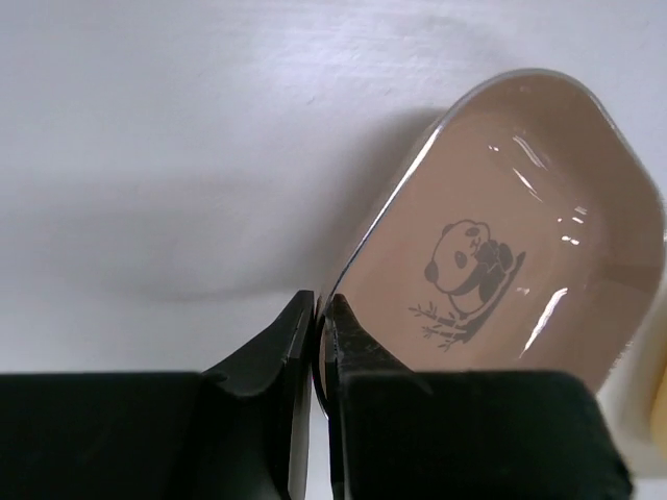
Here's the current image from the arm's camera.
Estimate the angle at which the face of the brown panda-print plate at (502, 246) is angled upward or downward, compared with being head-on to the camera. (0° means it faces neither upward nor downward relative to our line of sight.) downward by 21°
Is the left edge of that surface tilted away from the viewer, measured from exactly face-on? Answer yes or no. no
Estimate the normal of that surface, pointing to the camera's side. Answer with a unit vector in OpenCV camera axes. x=0.15, y=0.32, z=-0.94
